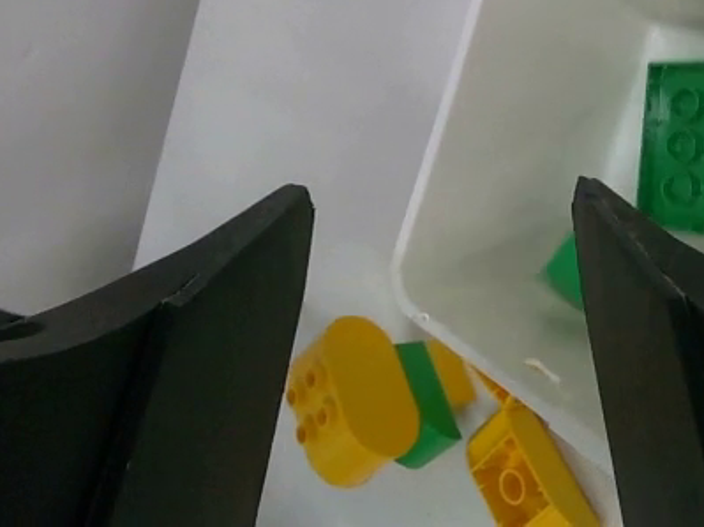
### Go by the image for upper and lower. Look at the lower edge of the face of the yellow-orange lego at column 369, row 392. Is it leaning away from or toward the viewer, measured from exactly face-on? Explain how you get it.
Normal (right, down, forward): (0.52, -0.53, -0.67)
Result: Toward the viewer

